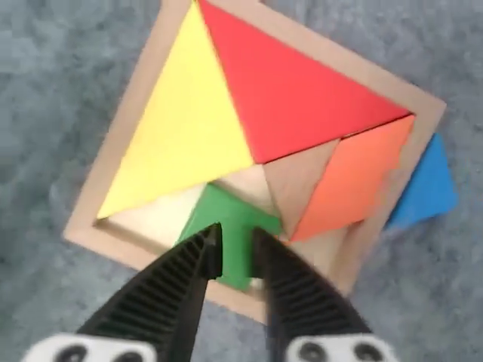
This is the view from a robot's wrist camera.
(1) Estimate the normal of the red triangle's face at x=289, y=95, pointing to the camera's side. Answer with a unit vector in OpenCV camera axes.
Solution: (0.05, 0.09, -0.99)
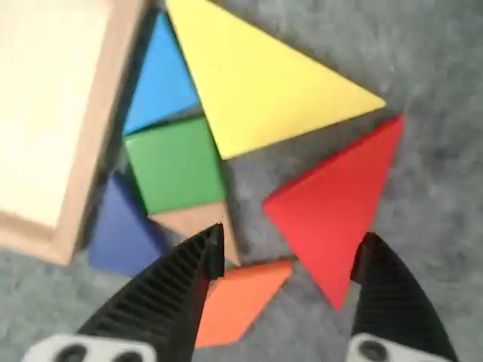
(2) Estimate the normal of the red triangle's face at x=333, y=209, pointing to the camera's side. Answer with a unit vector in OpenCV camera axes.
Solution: (0.02, 0.38, -0.92)
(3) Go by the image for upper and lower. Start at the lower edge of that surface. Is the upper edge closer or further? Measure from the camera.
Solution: closer
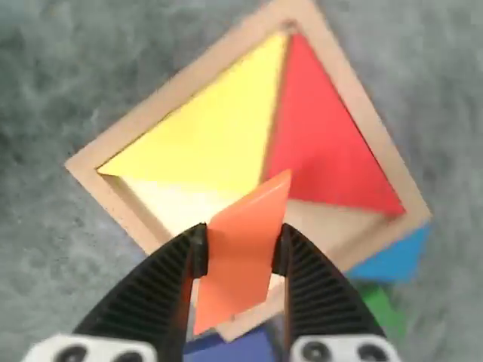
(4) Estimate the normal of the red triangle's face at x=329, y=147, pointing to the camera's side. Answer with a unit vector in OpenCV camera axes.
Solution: (0.07, 0.29, -0.95)
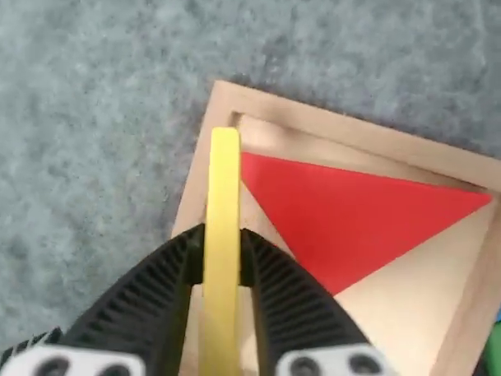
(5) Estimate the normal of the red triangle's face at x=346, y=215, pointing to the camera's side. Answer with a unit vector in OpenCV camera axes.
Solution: (-0.14, 0.10, -0.99)
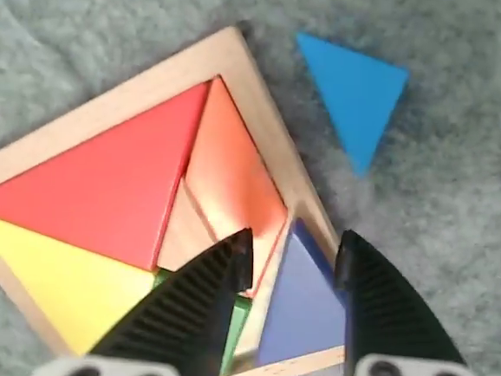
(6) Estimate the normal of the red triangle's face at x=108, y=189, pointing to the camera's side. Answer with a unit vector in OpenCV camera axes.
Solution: (-0.18, 0.32, -0.93)
